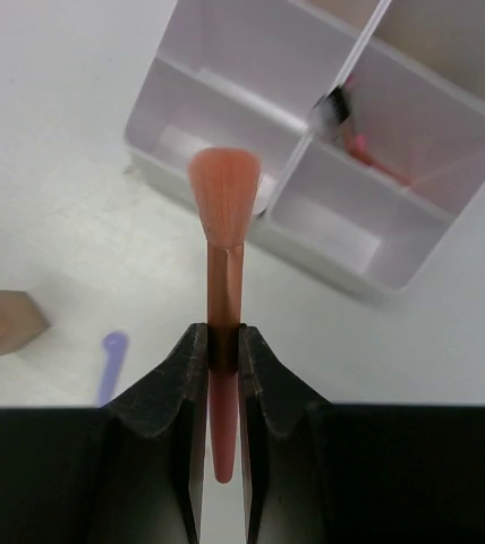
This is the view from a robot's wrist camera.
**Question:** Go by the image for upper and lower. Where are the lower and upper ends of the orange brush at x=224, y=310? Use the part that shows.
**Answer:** x=223, y=482 and x=225, y=147

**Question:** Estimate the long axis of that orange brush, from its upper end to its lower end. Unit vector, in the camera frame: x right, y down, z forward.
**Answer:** x=-0.02, y=0.97, z=0.23

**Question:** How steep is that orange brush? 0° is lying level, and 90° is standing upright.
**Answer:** 17°

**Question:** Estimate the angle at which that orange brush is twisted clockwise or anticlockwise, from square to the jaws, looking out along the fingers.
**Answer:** clockwise by 1°

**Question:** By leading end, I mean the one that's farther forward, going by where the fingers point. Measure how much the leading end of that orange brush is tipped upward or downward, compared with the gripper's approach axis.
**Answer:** upward by 54°

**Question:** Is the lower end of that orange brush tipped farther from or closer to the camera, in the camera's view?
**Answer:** farther from the camera

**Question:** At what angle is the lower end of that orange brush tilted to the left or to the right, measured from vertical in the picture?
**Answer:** 0°

